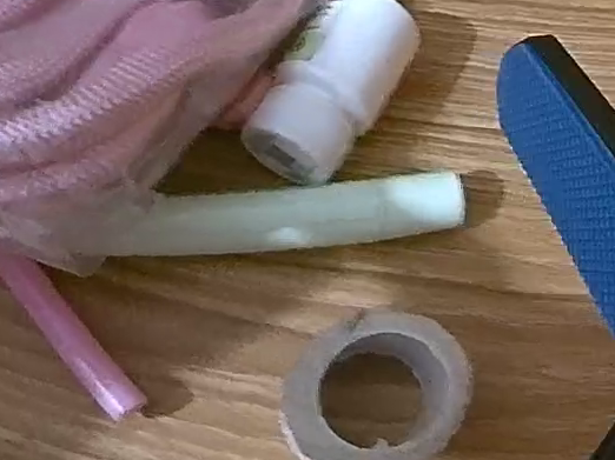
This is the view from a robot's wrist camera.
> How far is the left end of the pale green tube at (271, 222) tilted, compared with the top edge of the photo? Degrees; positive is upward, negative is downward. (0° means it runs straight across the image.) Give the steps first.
Ends: left (76, 232); right (464, 193)
Result: -6
